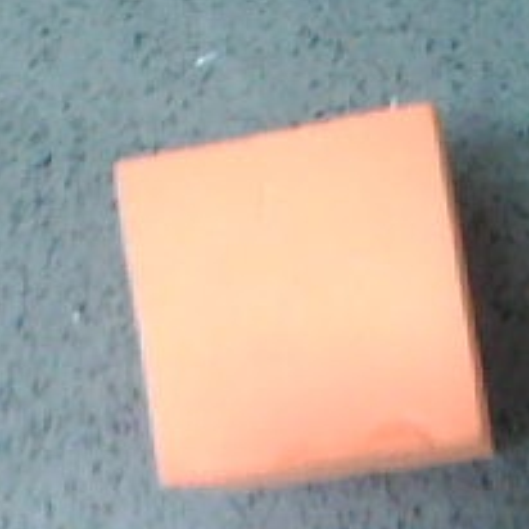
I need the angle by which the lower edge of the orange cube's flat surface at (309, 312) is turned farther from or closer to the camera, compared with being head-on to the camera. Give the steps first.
Normal (right, down, forward): (-0.19, -0.16, -0.97)
Result: 7° closer
